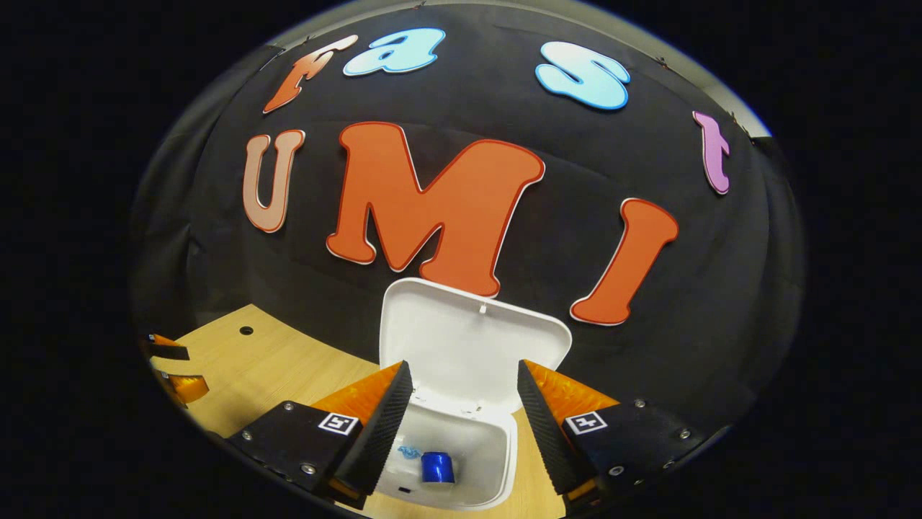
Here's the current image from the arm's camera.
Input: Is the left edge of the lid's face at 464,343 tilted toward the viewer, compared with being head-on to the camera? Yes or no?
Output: No
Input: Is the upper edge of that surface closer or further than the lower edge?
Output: Closer
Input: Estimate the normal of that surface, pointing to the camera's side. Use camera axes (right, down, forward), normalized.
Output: x=-0.21, y=0.23, z=-0.95
